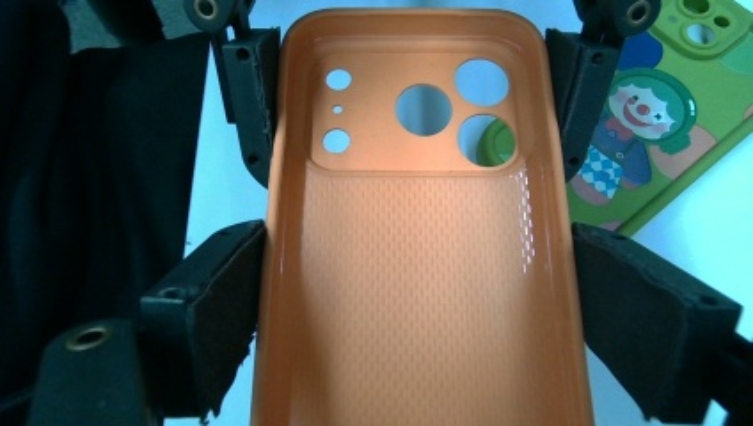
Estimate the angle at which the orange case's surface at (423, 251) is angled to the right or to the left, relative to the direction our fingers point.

2° to the left.

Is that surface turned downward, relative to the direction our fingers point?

No.

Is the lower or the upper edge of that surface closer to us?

The lower edge.

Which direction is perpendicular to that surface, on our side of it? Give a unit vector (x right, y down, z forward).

(-0.02, -0.30, -0.95)

